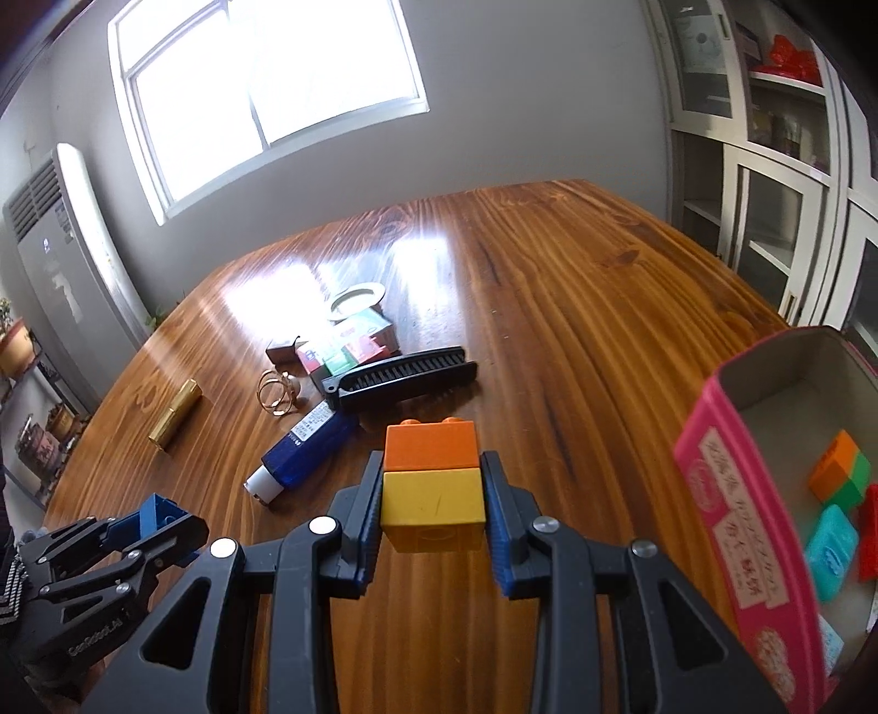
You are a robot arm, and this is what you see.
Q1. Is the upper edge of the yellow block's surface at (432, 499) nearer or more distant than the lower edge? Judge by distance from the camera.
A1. more distant

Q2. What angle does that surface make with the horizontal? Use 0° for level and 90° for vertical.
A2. 11 degrees

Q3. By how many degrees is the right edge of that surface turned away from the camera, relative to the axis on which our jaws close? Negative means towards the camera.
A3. -3

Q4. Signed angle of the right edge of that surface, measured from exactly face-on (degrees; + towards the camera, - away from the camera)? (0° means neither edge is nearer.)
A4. 3

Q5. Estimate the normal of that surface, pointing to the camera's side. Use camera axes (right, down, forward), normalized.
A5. [-0.04, -0.69, -0.72]

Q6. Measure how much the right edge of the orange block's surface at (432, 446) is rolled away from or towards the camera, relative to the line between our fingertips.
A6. 5 degrees towards the camera

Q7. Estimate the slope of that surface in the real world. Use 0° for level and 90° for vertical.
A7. 9 degrees

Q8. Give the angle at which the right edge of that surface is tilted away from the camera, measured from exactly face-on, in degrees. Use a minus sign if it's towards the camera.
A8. -5

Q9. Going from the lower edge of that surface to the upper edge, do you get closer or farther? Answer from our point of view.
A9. farther

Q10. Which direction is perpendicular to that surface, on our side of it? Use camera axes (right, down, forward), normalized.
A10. [-0.06, -0.72, -0.69]

